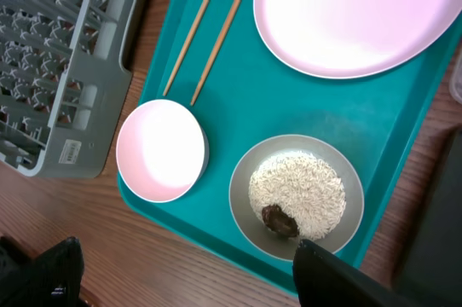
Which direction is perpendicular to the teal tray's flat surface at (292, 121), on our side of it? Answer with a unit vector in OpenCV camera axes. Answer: (-0.28, -0.03, -0.96)
